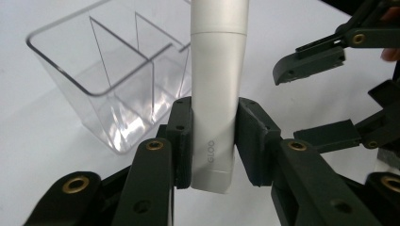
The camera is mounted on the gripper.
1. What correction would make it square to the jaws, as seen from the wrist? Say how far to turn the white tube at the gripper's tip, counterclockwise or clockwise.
turn it CCW by 1 deg
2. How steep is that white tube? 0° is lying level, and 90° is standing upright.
45 deg
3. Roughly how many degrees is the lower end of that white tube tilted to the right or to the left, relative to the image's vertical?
left by 2 deg
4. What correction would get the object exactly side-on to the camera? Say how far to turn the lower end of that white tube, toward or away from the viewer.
turn it toward the viewer by 15 deg
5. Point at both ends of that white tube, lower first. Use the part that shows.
[211, 192] and [219, 0]
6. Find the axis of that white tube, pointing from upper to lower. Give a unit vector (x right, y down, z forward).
x=-0.02, y=0.96, z=0.29
